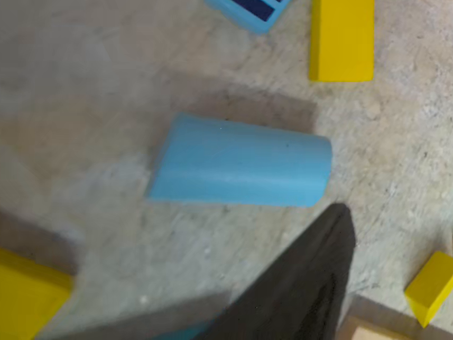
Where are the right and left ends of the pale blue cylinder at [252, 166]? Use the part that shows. [330, 172] and [157, 159]
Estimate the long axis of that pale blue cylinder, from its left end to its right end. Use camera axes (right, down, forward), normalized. (0.96, 0.18, 0.20)
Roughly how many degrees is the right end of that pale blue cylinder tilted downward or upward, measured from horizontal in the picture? 4 degrees down
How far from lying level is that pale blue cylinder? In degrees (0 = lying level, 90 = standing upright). 0 degrees
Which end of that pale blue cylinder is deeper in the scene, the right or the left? right
